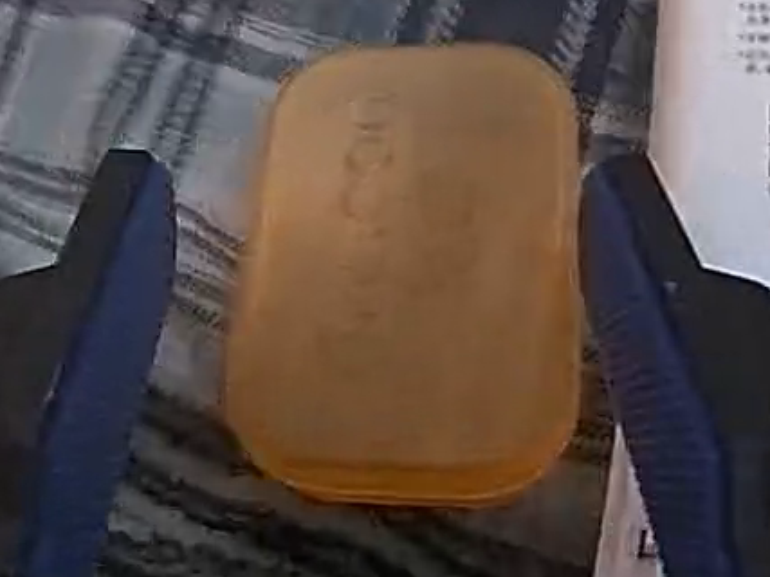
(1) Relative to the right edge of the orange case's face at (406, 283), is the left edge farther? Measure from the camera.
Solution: Yep.
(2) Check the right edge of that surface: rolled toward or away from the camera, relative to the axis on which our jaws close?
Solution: Toward.
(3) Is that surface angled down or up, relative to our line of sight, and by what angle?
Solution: Up by 9 degrees.
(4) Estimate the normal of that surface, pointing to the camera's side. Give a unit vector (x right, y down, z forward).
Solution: x=-0.18, y=-0.15, z=-0.97
